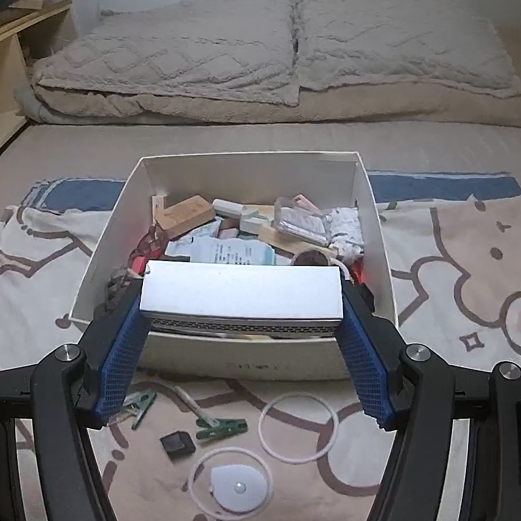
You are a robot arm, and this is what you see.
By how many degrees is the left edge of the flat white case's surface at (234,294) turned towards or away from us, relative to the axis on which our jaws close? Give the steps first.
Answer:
Normal (right, down, forward): (0.07, -0.52, -0.85)
Line between the fingertips: (1.00, 0.00, 0.06)
Result: 1 degree towards us
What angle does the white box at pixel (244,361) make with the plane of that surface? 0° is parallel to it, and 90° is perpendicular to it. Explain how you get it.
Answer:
Ends: left (140,351); right (348,360)
Axis, right to left (right, down, forward): (-1.00, -0.01, 0.08)
Other normal: (0.07, -0.52, -0.85)
Result: 7 degrees
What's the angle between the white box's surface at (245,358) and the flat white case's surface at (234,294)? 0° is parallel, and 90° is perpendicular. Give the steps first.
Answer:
Normal (right, down, forward): (-0.05, 0.80, -0.60)
Other normal: (0.07, -0.52, -0.85)
Result: 84 degrees
